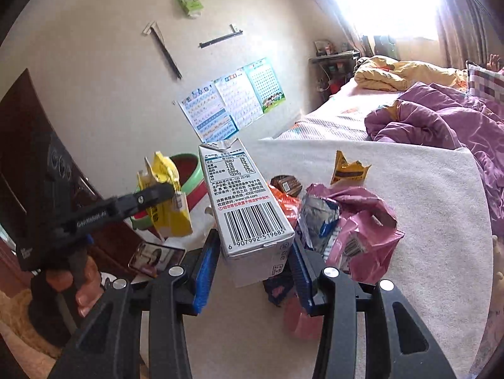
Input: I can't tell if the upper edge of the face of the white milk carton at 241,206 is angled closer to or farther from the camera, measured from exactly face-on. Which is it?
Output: farther
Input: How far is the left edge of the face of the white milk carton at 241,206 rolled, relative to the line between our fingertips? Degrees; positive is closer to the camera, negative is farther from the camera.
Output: -4
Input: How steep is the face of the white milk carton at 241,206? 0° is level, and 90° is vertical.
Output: 21 degrees
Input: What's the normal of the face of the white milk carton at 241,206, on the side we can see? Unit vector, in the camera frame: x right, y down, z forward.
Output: x=-0.06, y=-0.70, z=-0.71
